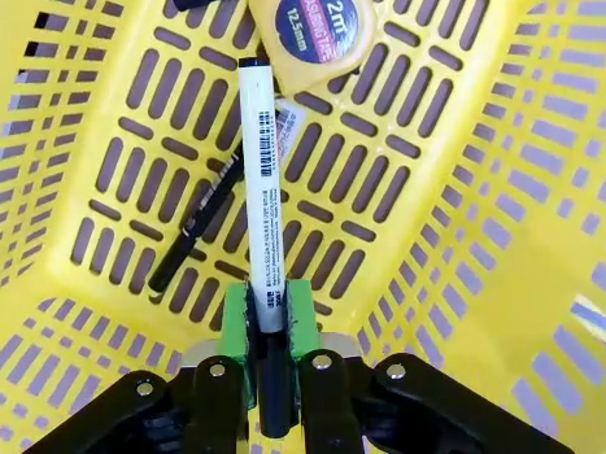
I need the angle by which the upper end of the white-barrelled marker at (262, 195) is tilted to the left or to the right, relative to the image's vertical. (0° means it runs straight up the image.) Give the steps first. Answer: Ends: upper (253, 58); lower (270, 332)
Result: To the left by 4 deg.
